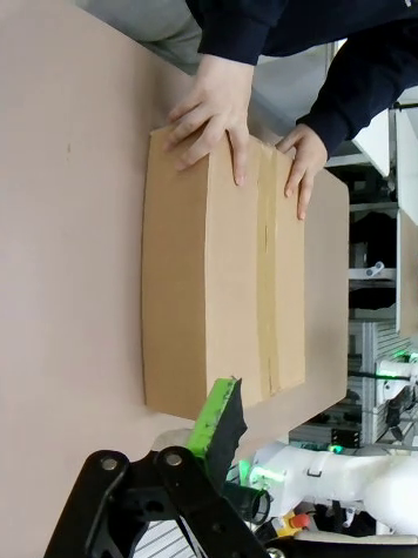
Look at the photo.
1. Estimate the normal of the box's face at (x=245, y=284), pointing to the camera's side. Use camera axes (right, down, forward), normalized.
(0.77, -0.02, -0.63)
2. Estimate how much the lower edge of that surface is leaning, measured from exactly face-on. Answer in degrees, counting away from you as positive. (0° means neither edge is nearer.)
-1
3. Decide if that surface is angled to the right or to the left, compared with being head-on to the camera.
right
